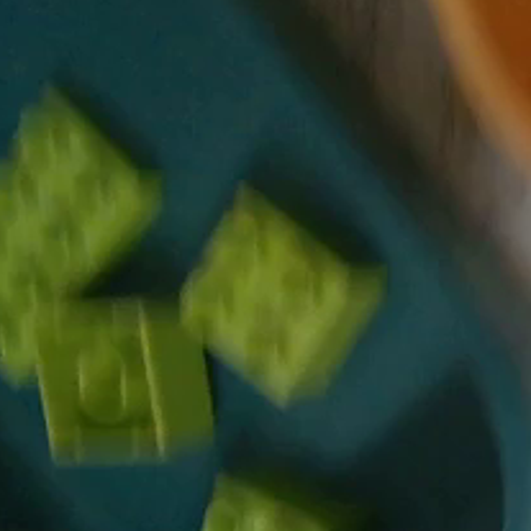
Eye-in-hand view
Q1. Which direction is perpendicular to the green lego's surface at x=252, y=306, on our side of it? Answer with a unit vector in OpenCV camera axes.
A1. (-0.57, 0.15, -0.81)

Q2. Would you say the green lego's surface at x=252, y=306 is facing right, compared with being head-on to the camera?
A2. No

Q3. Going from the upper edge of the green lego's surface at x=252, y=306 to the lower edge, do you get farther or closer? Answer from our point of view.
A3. Farther

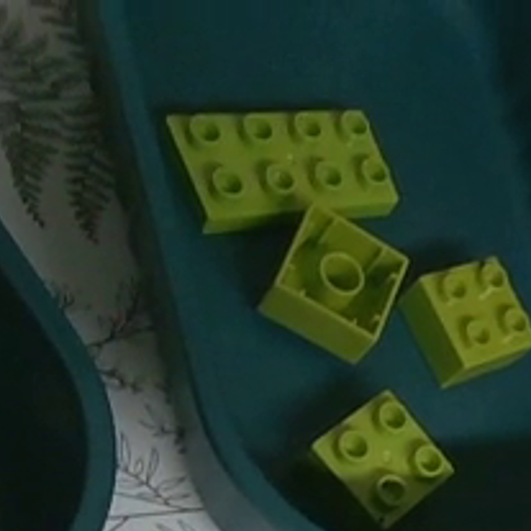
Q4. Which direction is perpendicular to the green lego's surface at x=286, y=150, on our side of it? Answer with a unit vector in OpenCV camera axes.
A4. (0.26, -0.47, -0.84)

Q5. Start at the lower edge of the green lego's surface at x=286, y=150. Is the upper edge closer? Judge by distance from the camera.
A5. No

